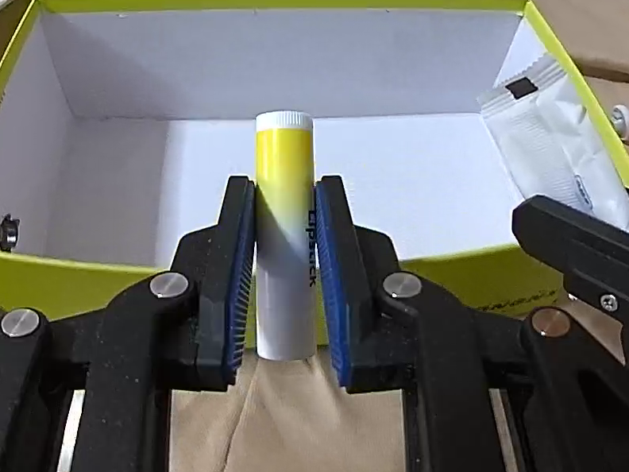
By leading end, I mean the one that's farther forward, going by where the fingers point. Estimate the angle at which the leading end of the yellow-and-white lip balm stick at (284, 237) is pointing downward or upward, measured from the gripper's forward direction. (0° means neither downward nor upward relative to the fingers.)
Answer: Upward by 64°.
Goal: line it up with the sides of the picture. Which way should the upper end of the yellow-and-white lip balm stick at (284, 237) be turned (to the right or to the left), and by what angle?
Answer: Turn it to the right by 1°.
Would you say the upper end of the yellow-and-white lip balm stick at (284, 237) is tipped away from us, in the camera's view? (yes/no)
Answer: No.
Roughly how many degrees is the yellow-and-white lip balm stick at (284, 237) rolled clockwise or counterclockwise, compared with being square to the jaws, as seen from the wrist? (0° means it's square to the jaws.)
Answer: Counterclockwise by 1°.
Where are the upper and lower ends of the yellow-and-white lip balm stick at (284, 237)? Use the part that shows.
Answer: (283, 111) and (286, 361)
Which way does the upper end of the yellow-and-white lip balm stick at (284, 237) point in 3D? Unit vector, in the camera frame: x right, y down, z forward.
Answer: x=-0.01, y=-0.99, z=-0.17
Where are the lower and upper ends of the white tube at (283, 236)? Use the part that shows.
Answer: (285, 360) and (282, 111)
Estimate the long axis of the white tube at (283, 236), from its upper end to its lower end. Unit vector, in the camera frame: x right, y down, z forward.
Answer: x=0.01, y=0.99, z=0.16
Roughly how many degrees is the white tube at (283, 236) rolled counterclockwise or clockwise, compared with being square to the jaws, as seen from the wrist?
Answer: Counterclockwise by 1°.
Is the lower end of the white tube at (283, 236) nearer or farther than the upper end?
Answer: Farther.
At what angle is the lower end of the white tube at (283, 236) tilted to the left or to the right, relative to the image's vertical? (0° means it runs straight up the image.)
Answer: To the right by 1°.
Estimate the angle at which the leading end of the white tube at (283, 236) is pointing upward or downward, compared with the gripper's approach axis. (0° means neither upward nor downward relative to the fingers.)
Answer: Upward by 64°.
